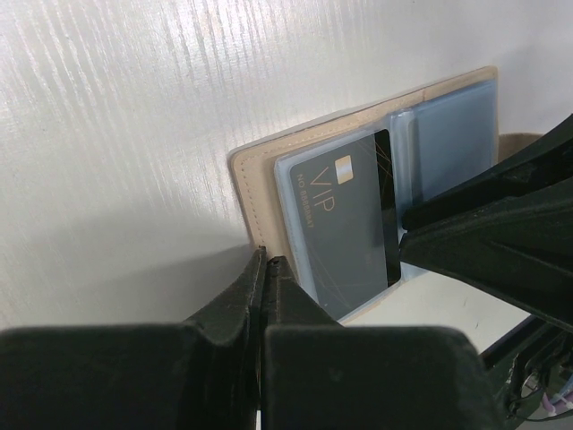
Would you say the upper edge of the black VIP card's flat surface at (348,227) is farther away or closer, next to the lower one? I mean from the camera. Closer
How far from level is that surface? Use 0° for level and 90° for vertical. 0°
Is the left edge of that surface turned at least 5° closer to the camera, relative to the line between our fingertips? Yes
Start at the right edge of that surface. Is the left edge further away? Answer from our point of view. No
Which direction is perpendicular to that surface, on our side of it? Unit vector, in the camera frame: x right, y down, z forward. [0.48, 0.28, -0.83]
